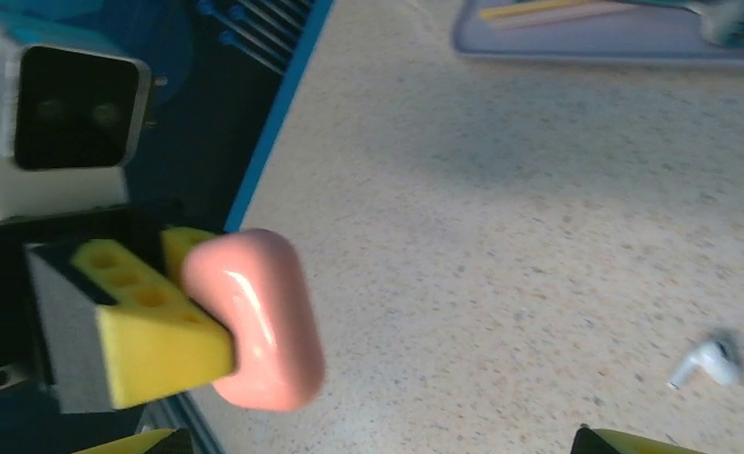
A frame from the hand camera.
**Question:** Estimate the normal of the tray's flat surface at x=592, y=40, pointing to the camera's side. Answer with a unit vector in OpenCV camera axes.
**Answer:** (-0.72, -0.30, -0.63)

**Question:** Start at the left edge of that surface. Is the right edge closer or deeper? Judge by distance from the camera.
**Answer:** closer

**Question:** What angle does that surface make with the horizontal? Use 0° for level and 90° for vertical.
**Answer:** 2 deg

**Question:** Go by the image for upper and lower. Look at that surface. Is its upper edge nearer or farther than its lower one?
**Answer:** farther

